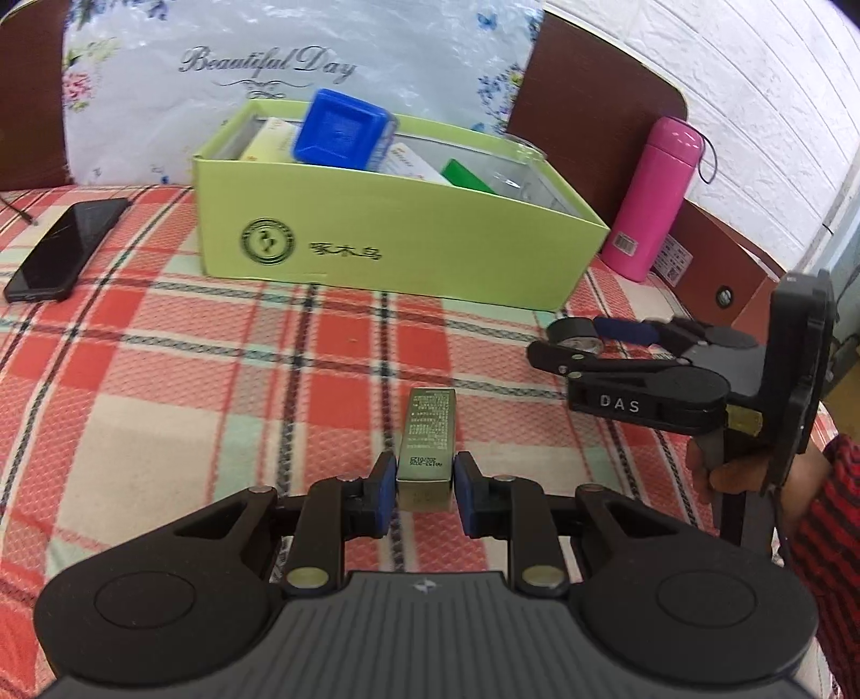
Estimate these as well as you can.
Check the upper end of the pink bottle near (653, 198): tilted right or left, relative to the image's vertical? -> Right
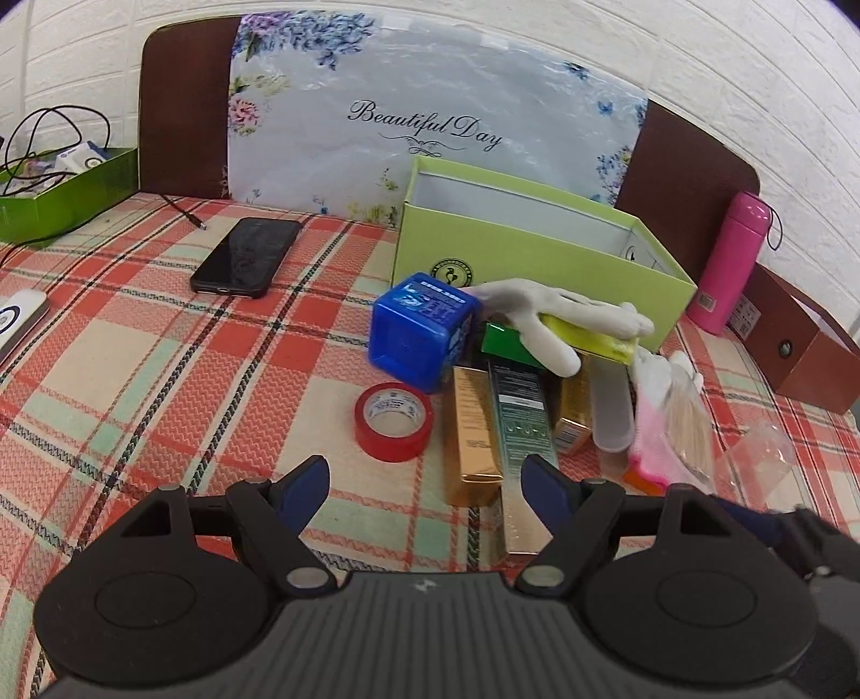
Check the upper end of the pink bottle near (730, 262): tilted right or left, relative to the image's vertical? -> Right
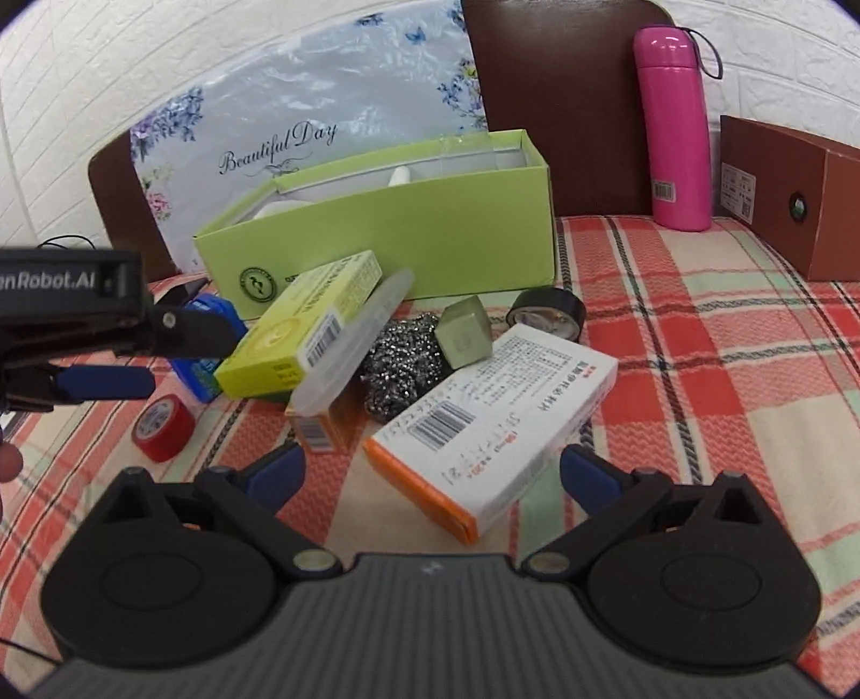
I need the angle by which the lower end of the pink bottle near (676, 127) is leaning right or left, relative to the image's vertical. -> 7° right
